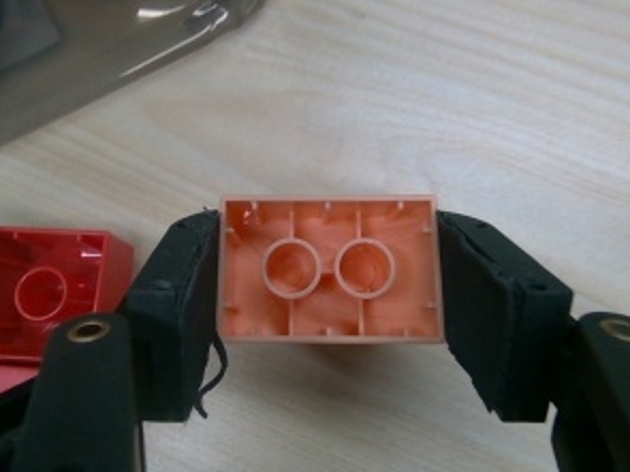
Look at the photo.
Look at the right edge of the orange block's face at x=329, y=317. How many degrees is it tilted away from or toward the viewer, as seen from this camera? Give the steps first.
Normal (right, down, forward): x=0.05, y=-0.24, z=-0.97
Result: 5 degrees away
